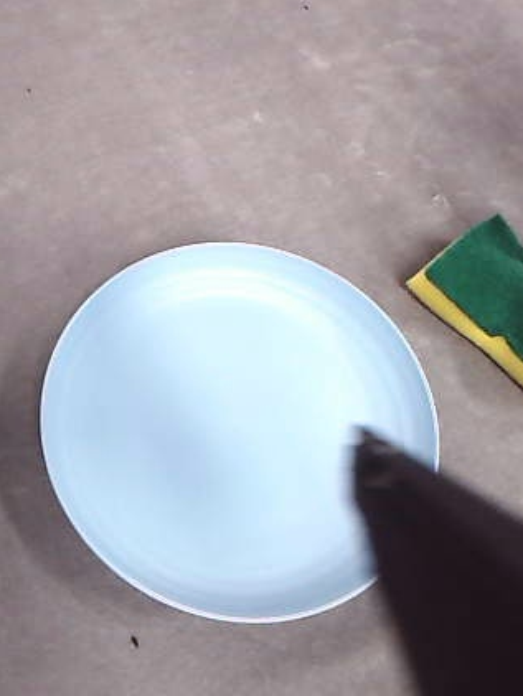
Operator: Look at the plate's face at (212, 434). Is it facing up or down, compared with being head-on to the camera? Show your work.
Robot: Normal (right, down, forward): x=0.18, y=-0.44, z=-0.88
Result: up
